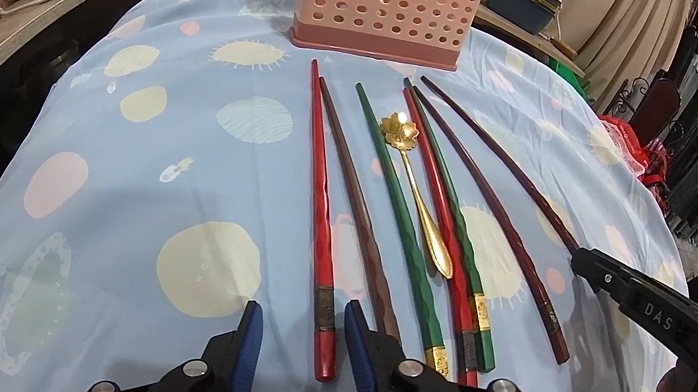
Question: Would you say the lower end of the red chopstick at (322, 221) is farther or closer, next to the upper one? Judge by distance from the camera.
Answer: Closer.

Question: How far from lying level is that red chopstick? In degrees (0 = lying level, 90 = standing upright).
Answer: 0 degrees.

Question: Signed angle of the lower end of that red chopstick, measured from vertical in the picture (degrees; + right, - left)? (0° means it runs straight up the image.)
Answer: 2

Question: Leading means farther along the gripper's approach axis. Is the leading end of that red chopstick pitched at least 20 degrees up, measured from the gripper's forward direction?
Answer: Yes.

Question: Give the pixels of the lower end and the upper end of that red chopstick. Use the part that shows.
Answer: (326, 383) and (314, 60)

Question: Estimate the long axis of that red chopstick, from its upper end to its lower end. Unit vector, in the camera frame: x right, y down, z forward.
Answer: [0.08, 0.78, -0.62]

